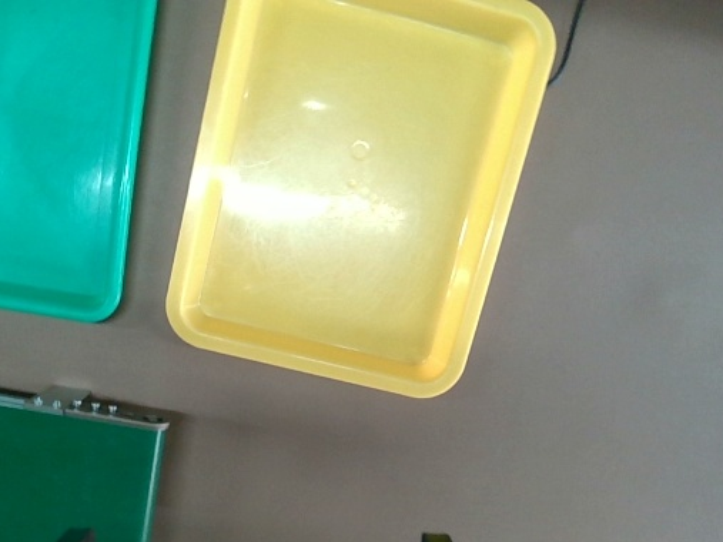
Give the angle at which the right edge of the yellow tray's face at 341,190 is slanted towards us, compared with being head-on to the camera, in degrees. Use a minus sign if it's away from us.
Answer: -5
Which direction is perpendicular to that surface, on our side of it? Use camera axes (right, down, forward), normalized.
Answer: (0.13, 0.03, -0.99)
